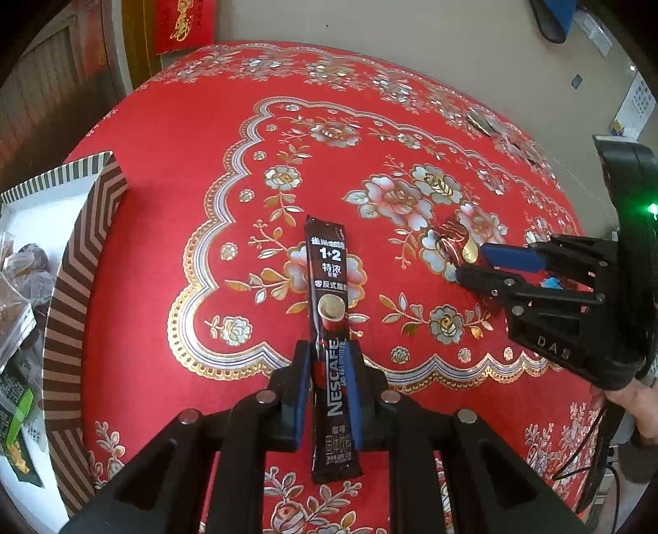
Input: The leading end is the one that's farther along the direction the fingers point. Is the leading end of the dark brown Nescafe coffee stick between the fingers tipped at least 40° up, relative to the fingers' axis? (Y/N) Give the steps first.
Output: Ends: upper (324, 215); lower (334, 483)
Axis, lower to upper (right, down, forward): x=-0.04, y=-0.91, z=0.41
Fingers: x=-0.03, y=-0.20, z=0.98
Result: Y
